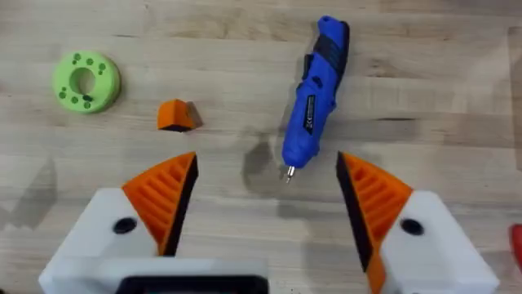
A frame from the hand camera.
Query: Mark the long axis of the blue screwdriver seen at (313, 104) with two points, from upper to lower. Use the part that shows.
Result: (342, 19) and (287, 182)
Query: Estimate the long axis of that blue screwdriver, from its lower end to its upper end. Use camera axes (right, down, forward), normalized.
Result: [0.32, -0.95, 0.01]
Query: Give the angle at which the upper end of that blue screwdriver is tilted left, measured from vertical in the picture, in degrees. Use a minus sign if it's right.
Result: -19
